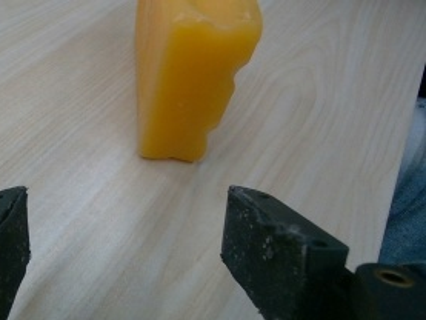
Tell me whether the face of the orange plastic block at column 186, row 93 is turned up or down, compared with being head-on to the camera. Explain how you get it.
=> Normal (right, down, forward): x=0.07, y=0.82, z=-0.57
Result: down
